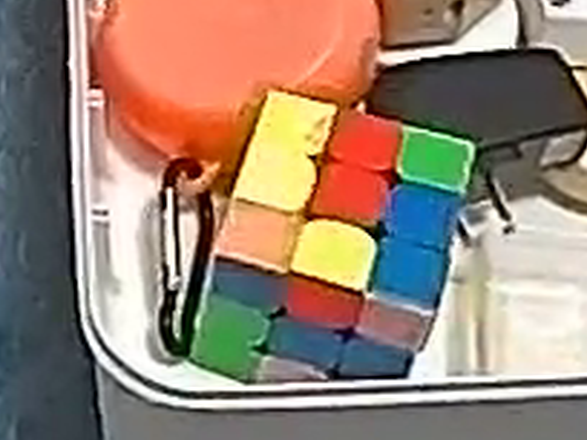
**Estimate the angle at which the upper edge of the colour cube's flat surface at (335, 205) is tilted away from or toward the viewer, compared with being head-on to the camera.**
37 deg away from the viewer

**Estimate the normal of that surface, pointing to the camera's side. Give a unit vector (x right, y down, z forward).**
x=0.11, y=-0.59, z=-0.80

